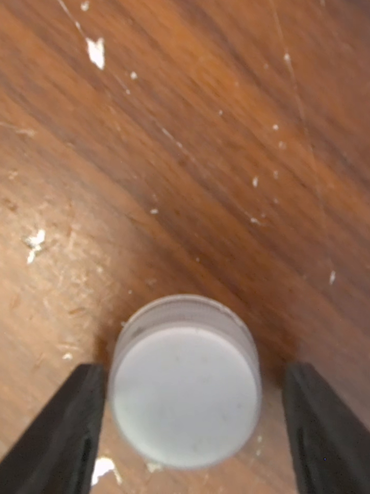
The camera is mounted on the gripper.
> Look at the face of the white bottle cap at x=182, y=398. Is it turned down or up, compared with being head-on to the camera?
Down.
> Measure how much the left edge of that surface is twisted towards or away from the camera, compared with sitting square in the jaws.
0°.
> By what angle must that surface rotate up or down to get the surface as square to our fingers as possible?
Turn it down by 21°.
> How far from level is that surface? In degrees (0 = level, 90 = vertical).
3°.
